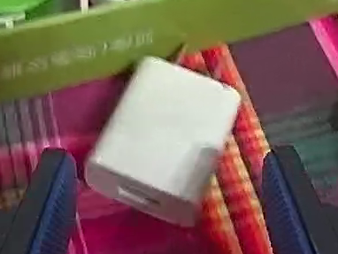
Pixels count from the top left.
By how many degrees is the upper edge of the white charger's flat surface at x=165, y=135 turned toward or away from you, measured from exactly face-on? away from me by 25 deg
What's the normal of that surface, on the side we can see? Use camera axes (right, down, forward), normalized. x=0.17, y=-0.44, z=-0.88
